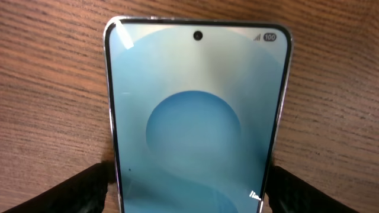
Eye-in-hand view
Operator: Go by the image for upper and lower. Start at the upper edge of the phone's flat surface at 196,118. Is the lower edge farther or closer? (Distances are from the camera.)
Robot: farther
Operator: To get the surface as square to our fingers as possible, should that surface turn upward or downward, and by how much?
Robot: turn it 10° down
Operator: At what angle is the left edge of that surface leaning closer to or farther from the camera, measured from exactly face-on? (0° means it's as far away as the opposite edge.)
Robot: 3° closer
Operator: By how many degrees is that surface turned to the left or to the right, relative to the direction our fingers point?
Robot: 1° right
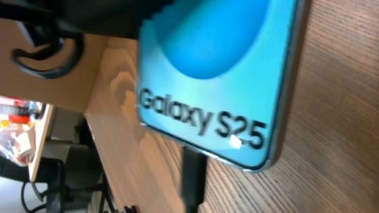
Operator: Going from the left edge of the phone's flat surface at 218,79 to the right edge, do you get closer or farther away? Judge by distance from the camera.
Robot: closer
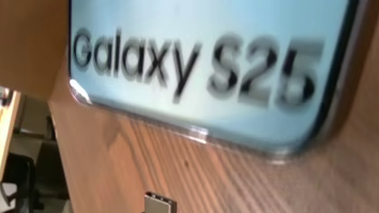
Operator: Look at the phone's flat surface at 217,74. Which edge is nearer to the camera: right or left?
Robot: right
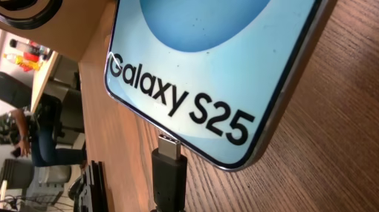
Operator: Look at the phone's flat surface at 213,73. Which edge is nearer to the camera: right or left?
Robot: right
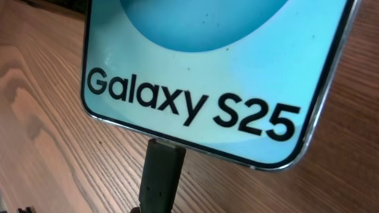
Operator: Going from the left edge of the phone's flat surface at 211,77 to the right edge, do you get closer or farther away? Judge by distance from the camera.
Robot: closer
